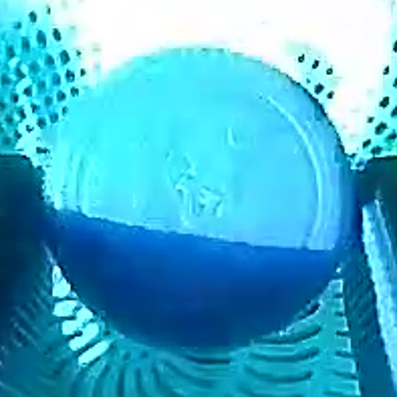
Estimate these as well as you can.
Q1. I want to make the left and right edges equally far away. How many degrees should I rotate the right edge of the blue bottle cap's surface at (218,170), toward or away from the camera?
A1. turn it 3 deg away from the camera

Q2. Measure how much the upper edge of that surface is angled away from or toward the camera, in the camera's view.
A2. 18 deg away

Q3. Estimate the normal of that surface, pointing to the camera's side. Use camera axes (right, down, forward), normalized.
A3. (-0.06, -0.28, -0.96)

